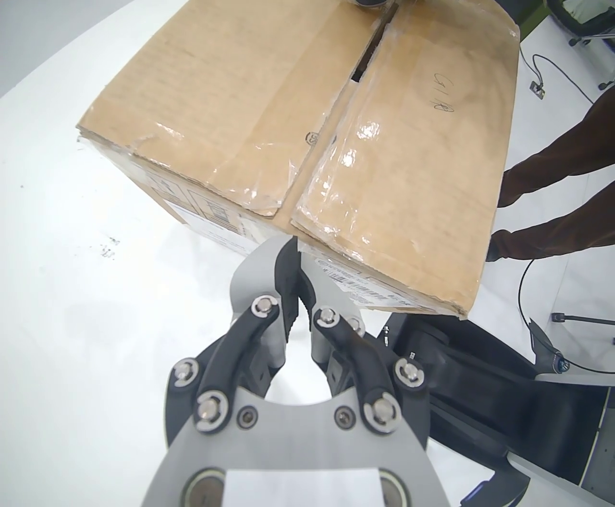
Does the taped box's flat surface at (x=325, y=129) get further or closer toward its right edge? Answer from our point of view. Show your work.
Normal (right, down, forward): (0.19, -0.14, -0.97)
Result: further
